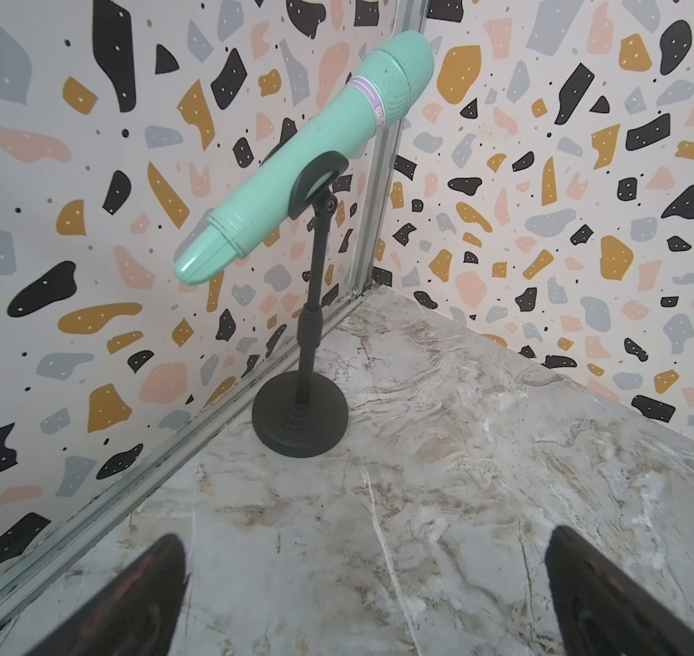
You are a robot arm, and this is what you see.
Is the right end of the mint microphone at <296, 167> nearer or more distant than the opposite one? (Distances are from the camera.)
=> more distant
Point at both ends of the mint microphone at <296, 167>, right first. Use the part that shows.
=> <426, 40> and <179, 280>
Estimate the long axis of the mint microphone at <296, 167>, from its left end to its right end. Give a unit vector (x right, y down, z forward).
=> x=0.68, y=-0.71, z=0.16
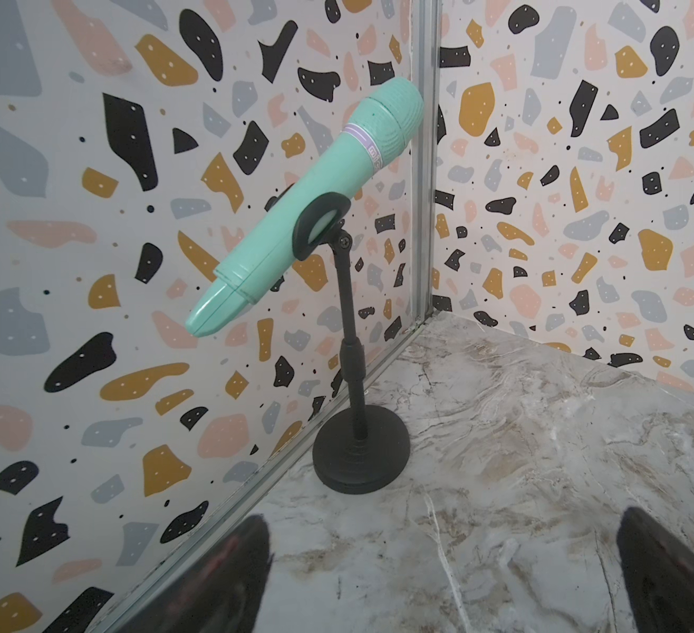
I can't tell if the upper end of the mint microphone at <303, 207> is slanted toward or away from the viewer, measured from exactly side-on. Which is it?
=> away
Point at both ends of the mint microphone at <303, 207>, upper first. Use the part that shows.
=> <414, 86> and <189, 332>
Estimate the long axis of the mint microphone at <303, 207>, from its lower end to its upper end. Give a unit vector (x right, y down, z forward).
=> x=0.64, y=-0.77, z=0.08
